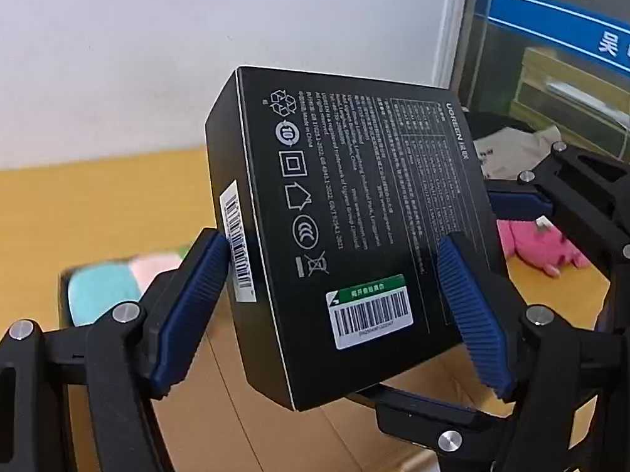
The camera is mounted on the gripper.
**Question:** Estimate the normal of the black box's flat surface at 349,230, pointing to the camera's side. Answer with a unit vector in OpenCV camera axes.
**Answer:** [0.43, -0.17, -0.89]

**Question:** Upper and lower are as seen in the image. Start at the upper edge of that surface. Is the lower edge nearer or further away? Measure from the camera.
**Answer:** Nearer

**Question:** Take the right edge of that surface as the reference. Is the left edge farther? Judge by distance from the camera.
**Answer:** No

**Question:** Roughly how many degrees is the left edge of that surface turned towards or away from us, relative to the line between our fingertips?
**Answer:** 27 degrees towards

